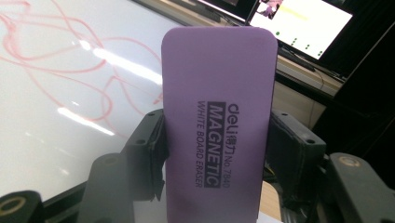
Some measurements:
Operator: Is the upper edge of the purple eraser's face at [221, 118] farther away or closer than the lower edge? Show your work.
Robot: Normal (right, down, forward): x=-0.07, y=0.23, z=-0.97
Result: closer
